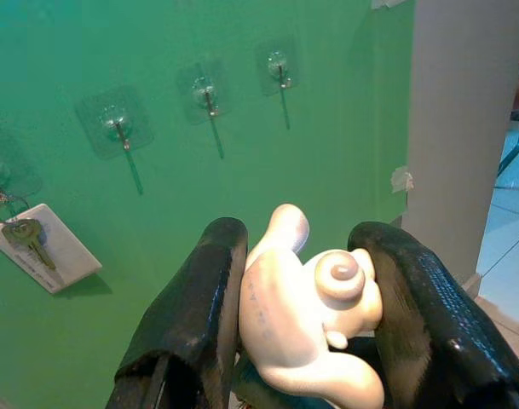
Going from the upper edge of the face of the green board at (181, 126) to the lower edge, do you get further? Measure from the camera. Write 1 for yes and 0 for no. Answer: 1
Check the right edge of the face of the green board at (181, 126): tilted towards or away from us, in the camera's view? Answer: Away.
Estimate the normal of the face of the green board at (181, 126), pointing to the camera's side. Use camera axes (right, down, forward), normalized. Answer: x=0.55, y=0.32, z=-0.77
